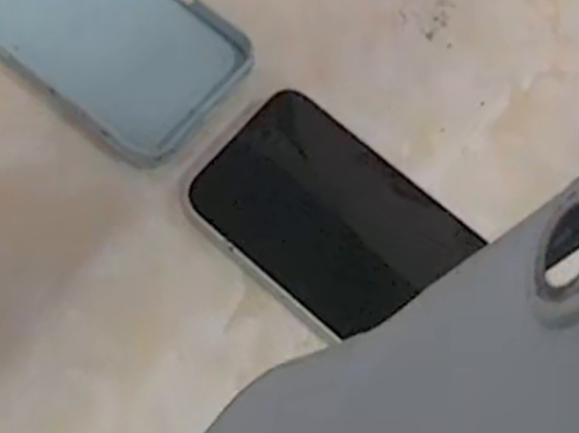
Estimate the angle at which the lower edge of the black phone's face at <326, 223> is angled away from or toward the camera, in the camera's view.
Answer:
28 degrees toward the camera
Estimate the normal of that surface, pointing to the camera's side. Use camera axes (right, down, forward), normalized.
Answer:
[0.13, -0.47, -0.87]
